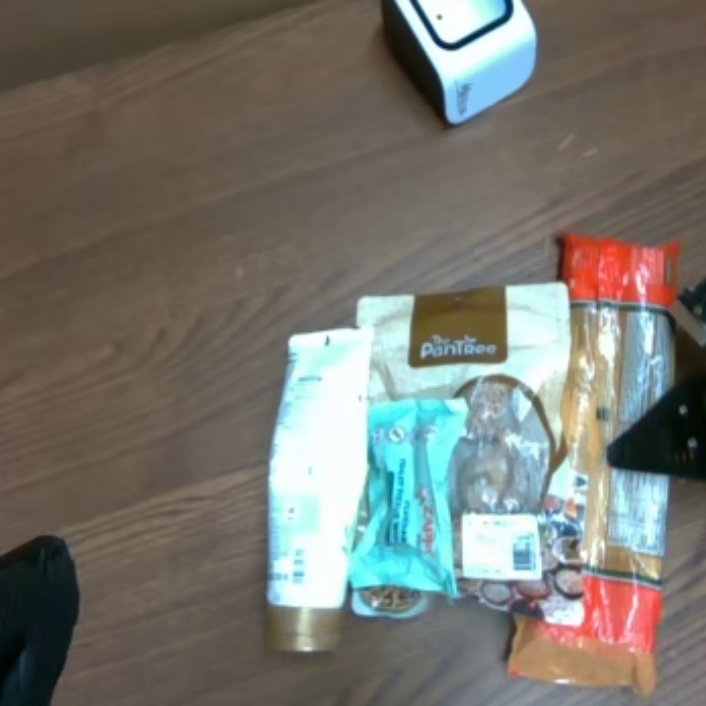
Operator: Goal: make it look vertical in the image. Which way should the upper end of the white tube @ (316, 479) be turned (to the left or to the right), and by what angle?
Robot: turn it left by 7 degrees
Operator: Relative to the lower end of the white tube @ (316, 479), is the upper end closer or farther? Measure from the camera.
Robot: farther
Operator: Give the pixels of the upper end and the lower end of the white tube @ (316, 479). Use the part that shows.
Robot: (334, 325) and (296, 649)
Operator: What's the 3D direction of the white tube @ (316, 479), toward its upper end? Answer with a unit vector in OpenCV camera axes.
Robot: [0.10, -0.94, 0.34]
